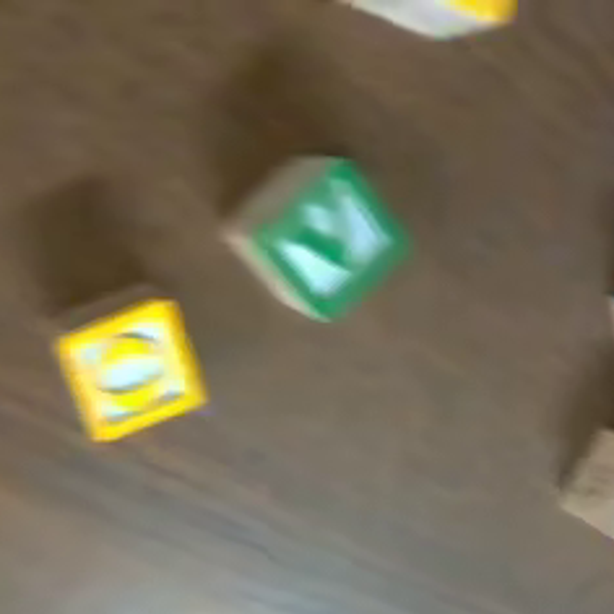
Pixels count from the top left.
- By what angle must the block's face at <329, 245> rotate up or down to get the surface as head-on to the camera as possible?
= turn it up by 7°
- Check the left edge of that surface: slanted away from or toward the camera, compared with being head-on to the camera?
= toward
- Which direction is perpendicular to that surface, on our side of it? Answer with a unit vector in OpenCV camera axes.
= [0.34, 0.17, -0.92]
